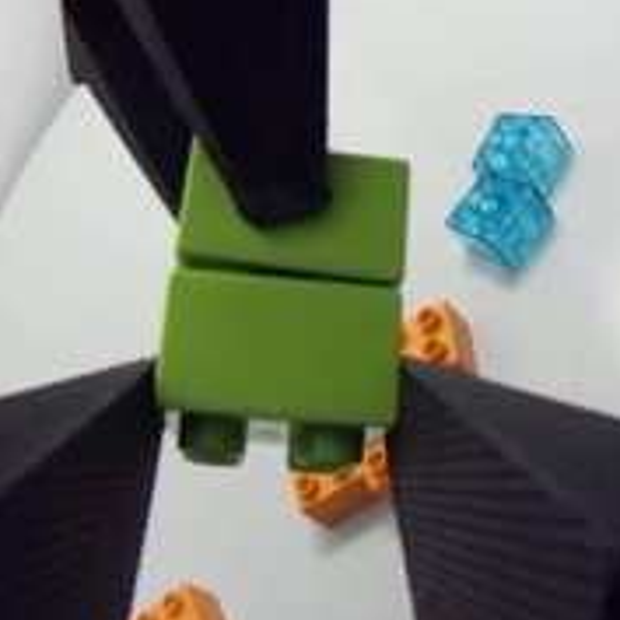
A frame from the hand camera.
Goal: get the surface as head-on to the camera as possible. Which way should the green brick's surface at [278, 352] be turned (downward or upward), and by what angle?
turn it down by 6 degrees
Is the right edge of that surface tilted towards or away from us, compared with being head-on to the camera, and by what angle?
away by 2 degrees
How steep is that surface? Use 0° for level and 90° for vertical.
50 degrees
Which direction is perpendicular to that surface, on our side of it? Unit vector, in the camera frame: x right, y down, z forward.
(0.08, -0.17, -0.98)
